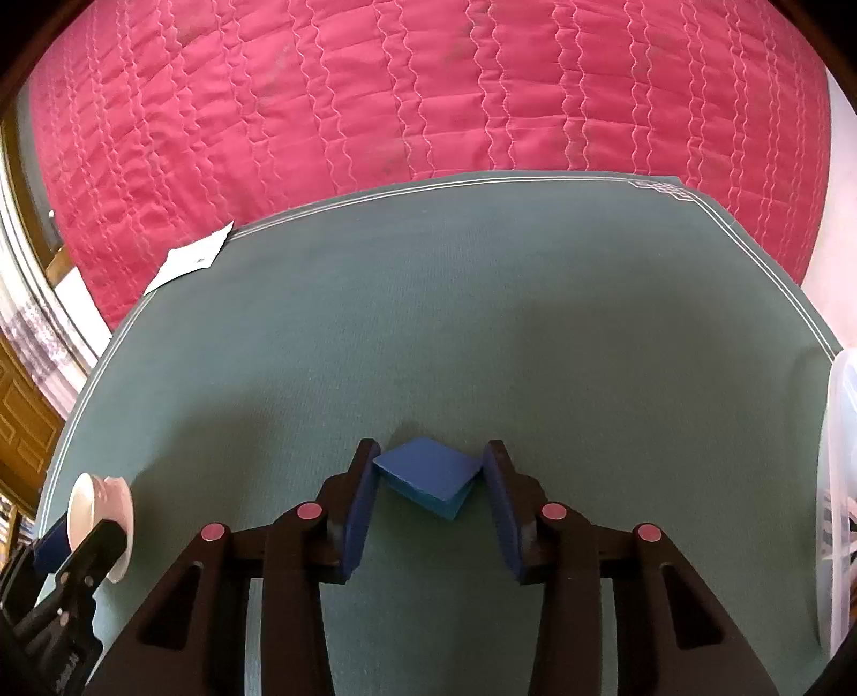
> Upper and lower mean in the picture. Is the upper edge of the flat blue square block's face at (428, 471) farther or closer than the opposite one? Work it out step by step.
Normal (right, down, forward): [0.09, -0.91, -0.40]
Result: farther
